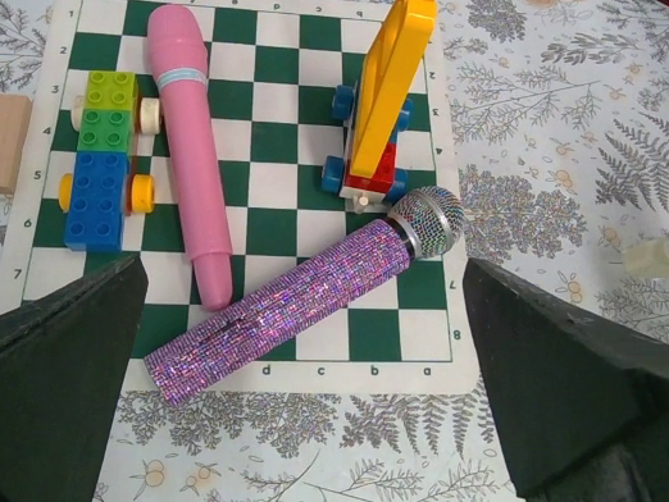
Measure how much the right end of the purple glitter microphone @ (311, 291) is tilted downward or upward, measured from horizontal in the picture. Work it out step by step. Ends: right (459, 201); left (156, 385)
Result: 31 deg up
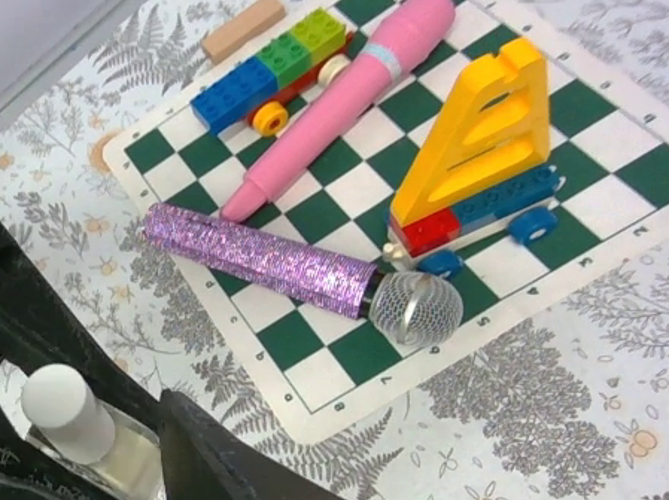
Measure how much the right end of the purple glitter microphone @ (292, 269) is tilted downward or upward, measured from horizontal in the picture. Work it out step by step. Ends: right (458, 326); left (145, 219)
Result: 19 deg down
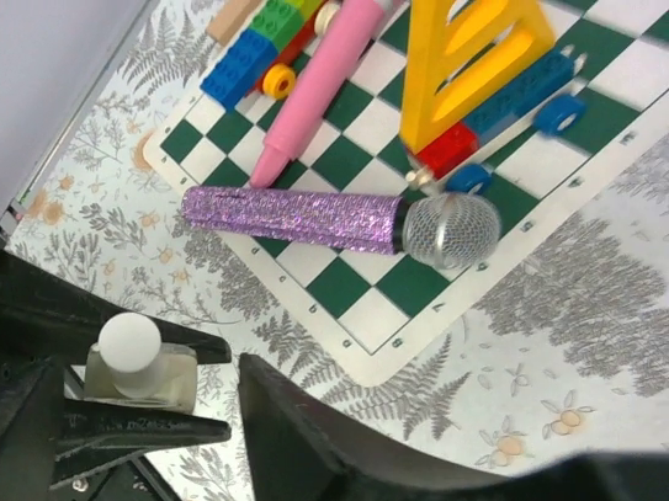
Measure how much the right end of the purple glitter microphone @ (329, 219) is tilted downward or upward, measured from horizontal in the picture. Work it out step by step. Ends: right (499, 239); left (182, 203)
Result: 6 deg down
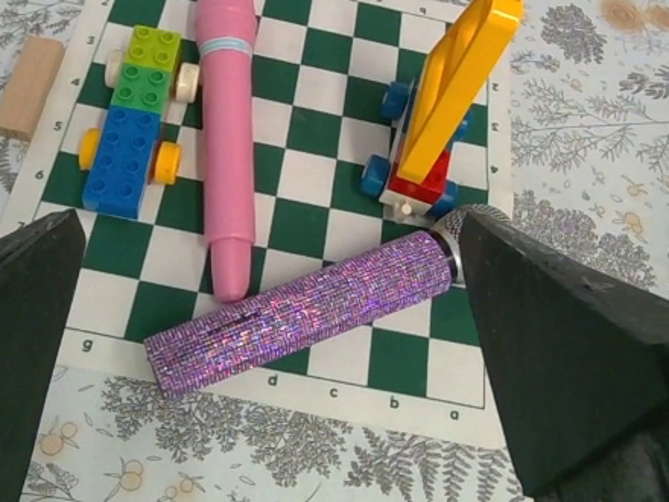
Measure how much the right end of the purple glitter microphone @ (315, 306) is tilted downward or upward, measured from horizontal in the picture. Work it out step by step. Ends: right (476, 241); left (152, 372)
Result: 22 deg up
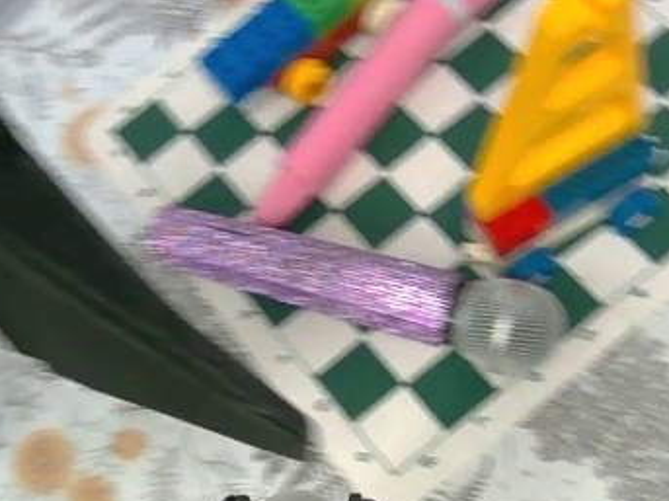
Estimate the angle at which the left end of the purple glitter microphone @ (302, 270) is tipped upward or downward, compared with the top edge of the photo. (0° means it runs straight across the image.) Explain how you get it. Ends: left (147, 228); right (454, 313)
Result: 16 deg up
